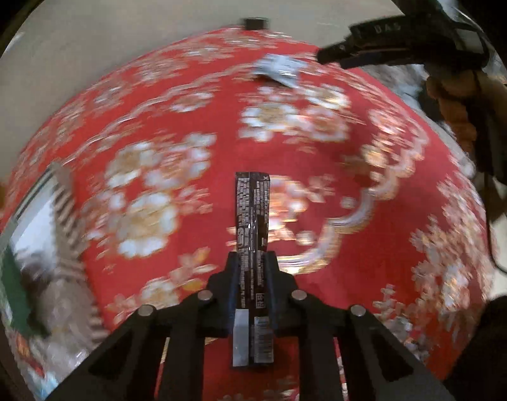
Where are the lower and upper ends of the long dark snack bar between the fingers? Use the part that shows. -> column 253, row 366 and column 250, row 172
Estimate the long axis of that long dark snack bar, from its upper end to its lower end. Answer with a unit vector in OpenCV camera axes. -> x=0.02, y=0.89, z=-0.46
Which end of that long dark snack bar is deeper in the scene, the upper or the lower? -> The upper end.
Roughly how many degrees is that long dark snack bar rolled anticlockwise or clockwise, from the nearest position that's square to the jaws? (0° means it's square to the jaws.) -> 1 degree anticlockwise.
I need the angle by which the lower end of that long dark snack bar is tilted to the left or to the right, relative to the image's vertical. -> 1 degree to the right.
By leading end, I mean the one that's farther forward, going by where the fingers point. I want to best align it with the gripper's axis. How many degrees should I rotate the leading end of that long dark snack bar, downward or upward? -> Turn it 49 degrees downward.
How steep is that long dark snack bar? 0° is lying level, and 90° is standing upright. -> 1 degree.
